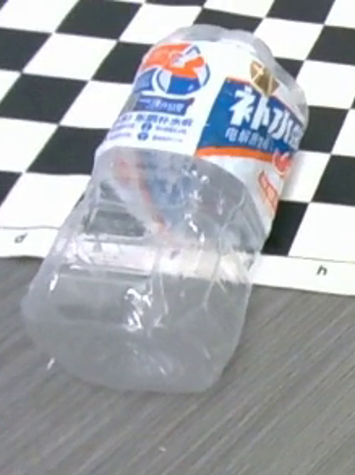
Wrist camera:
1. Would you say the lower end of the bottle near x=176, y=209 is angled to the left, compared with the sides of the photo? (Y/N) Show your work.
Ends: lower x=101, y=384; upper x=251, y=36
Result: Y
